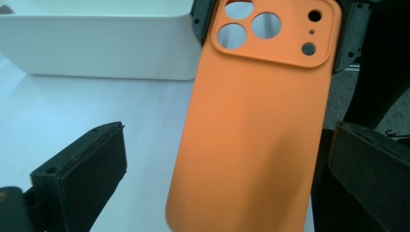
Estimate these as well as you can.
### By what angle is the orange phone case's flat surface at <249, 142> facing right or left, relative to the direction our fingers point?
7 deg left

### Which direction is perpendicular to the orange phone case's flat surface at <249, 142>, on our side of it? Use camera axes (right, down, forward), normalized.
(-0.12, -0.09, -0.99)

